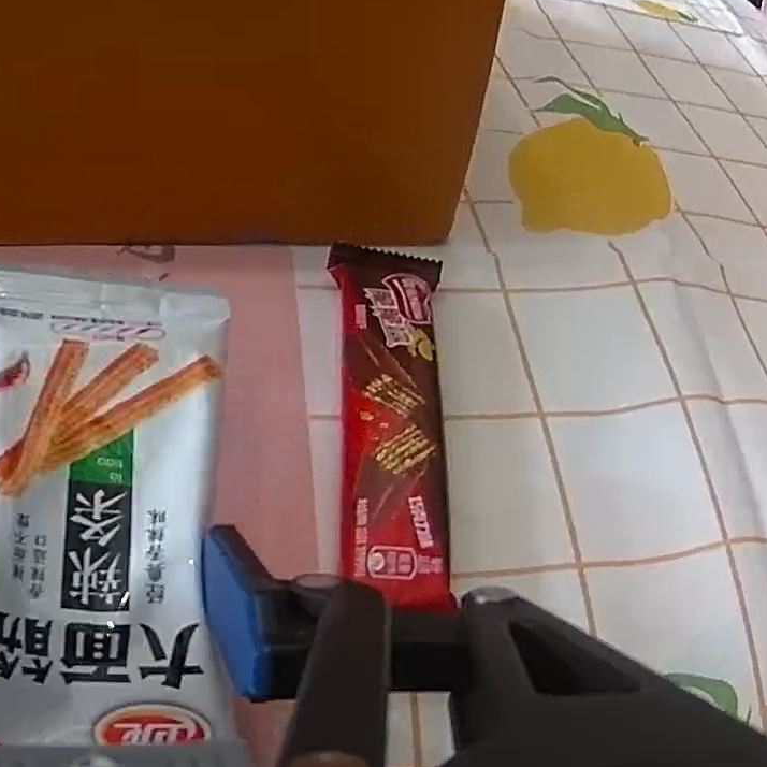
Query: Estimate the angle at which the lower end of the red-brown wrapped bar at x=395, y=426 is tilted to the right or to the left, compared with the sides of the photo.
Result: 2 deg right
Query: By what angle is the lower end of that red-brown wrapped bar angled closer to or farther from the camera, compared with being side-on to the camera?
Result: 39 deg closer
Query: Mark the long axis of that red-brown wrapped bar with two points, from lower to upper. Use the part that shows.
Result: x=395, y=611 and x=385, y=241
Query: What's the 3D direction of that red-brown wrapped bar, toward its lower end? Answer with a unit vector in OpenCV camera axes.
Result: [0.03, 0.77, -0.64]
